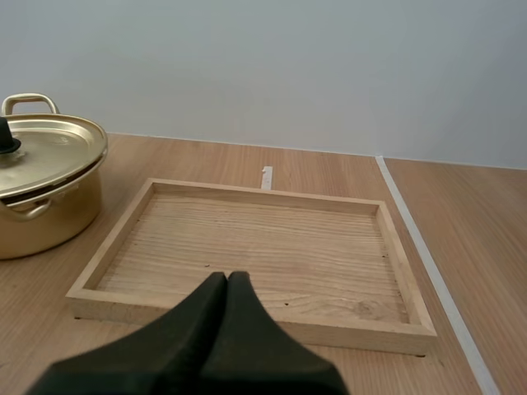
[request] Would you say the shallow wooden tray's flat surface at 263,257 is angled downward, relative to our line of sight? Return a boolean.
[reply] false
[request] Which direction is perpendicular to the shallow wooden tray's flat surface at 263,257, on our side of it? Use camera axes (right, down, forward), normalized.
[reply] (0.06, -0.81, -0.59)
